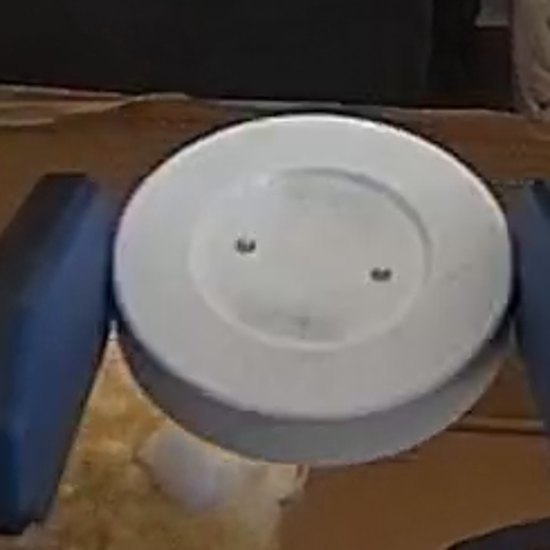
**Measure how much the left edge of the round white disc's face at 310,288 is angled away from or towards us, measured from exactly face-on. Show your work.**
Normal (right, down, forward): [-0.10, -0.61, -0.78]
Result: 6 degrees away.

